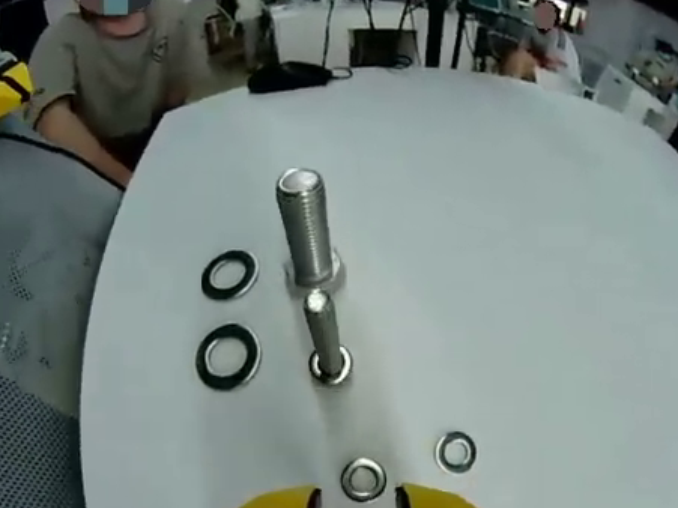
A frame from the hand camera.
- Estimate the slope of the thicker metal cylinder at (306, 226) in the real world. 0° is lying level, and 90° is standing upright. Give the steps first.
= Ends: upper (294, 168); lower (318, 285)
Axis, lower to upper (right, down, forward): x=-0.08, y=-0.70, z=-0.71
Up: x=-0.05, y=-0.66, z=-0.75
Result: 87°
